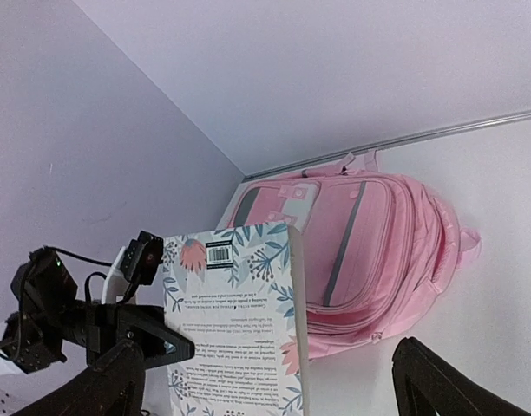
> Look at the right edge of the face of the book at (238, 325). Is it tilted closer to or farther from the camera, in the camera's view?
Closer
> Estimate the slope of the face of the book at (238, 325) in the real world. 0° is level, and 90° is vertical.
35 degrees
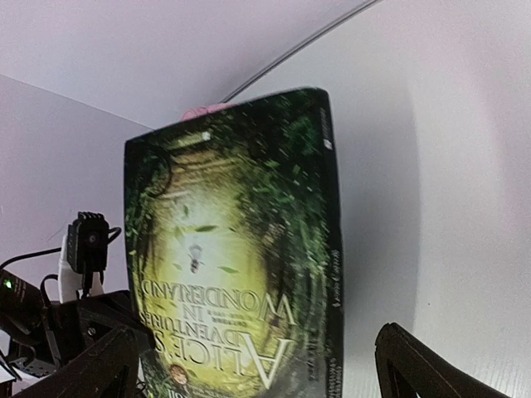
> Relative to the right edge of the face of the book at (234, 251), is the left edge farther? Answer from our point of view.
Yes
